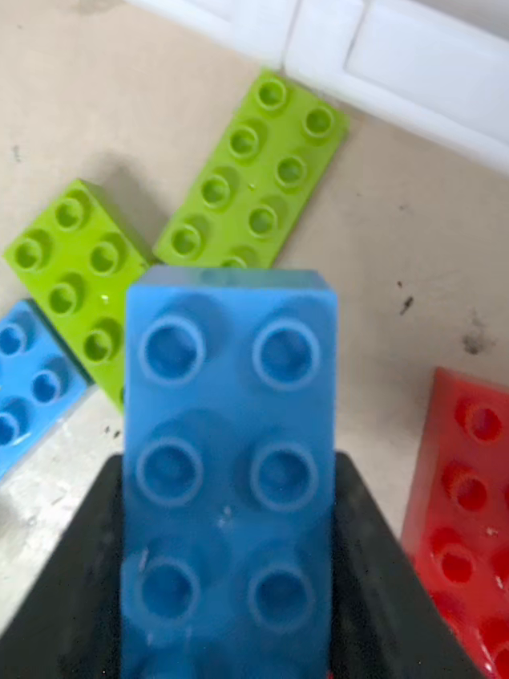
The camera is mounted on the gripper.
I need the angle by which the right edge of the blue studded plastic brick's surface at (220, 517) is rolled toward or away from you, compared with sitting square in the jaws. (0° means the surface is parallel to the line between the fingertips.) 0 deg
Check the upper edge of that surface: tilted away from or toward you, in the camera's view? toward me
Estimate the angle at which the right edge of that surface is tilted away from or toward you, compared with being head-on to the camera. 0 deg
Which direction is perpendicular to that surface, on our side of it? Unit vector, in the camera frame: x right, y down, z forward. [0.06, 0.18, -0.98]
